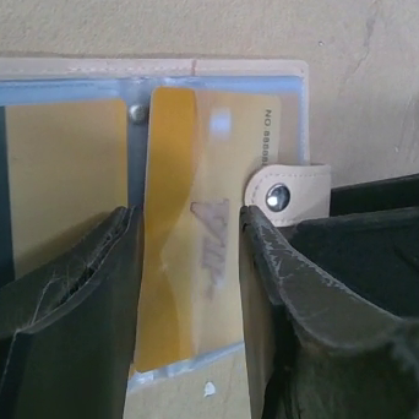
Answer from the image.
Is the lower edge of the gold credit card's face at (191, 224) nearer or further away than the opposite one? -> Further away.
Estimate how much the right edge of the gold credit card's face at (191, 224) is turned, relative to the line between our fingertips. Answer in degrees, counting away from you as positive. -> 42
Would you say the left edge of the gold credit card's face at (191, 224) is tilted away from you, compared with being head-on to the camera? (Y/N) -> N
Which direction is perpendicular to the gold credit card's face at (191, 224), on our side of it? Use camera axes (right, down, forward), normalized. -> (0.66, 0.17, -0.73)
